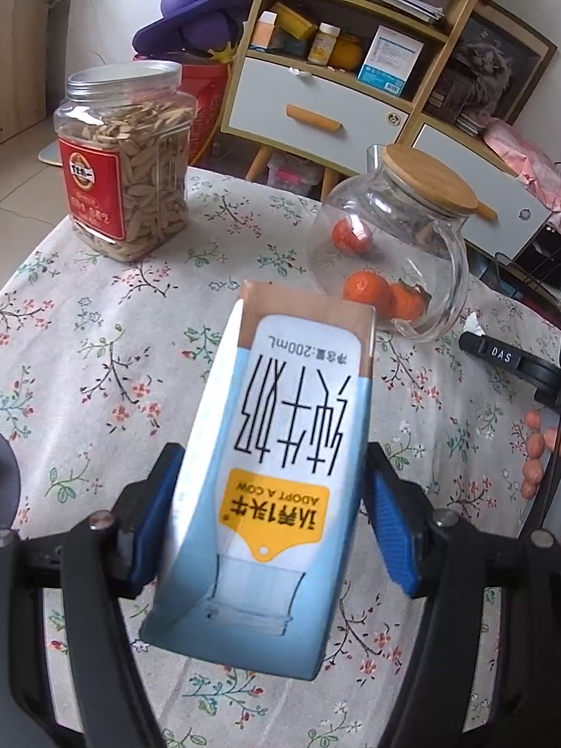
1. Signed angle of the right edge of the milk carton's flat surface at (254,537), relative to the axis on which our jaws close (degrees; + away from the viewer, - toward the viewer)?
4
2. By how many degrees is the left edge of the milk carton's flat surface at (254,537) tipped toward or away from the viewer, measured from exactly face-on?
2° toward
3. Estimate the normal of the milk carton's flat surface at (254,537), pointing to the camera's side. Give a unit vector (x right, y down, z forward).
(0.11, -0.44, -0.89)
